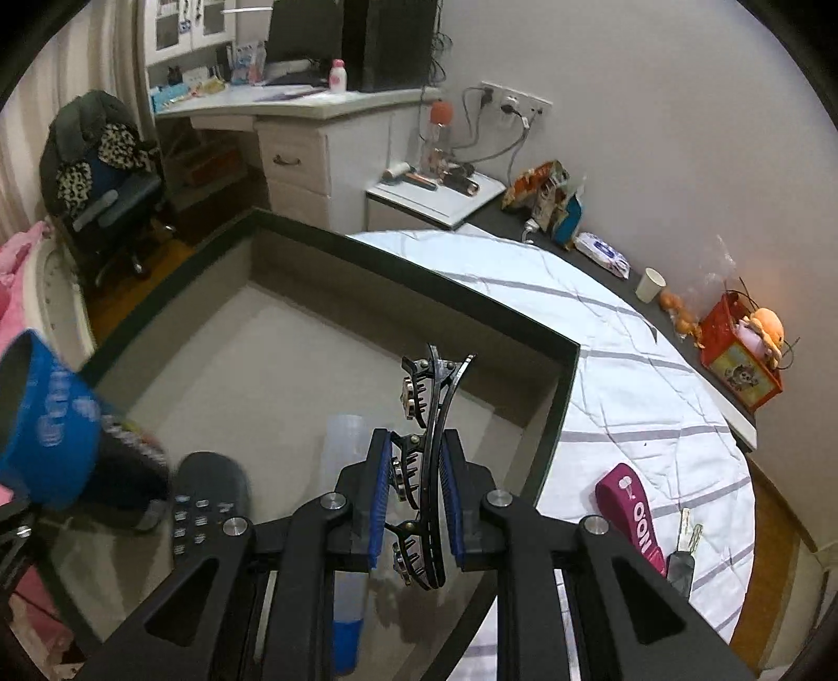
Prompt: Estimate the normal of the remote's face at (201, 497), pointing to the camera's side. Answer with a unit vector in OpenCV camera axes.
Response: x=0.14, y=-0.57, z=-0.81

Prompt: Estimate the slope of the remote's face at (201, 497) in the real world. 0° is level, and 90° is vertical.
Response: 2 degrees

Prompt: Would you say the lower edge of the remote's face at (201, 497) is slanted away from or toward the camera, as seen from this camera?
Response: Toward

